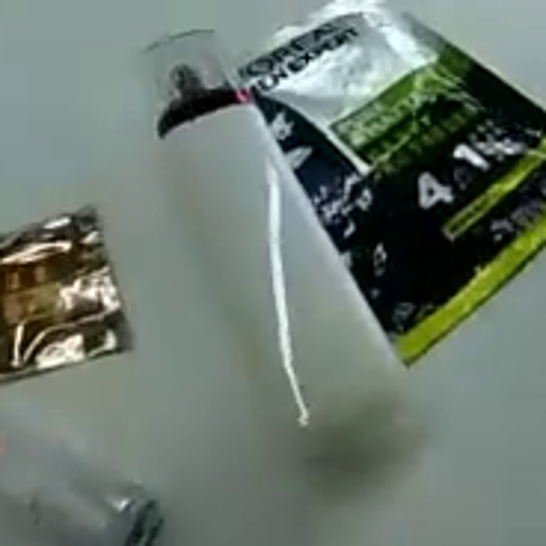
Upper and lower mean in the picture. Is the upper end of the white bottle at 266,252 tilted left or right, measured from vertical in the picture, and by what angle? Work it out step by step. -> Ends: upper 170,38; lower 372,458
Result: Left by 26°.
